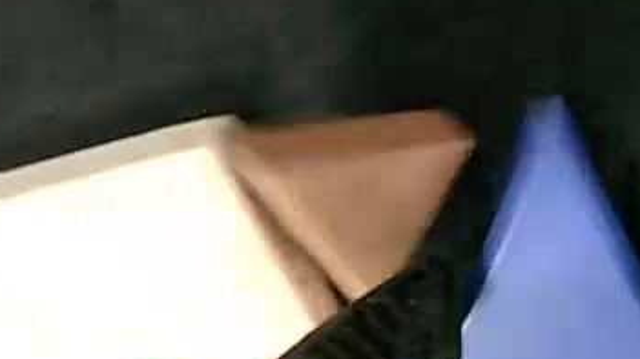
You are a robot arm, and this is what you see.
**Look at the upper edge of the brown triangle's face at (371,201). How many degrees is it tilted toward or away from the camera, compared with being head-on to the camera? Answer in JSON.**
{"direction": "toward", "degrees": 41}

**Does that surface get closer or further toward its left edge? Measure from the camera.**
Closer.

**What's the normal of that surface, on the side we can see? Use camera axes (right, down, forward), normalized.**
[0.11, 0.63, -0.77]

